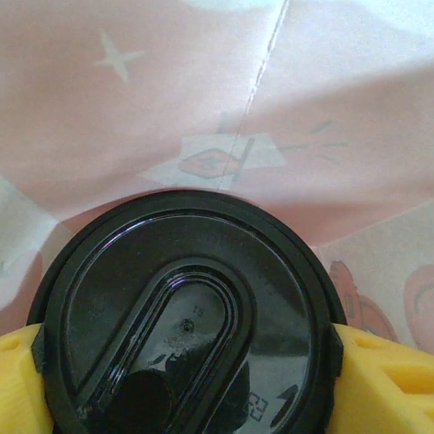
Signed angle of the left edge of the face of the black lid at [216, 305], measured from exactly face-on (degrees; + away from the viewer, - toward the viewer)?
-5
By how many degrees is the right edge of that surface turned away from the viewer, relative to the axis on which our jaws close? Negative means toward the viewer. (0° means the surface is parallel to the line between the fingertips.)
1
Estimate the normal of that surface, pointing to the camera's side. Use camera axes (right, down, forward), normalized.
[0.09, -0.31, -0.95]
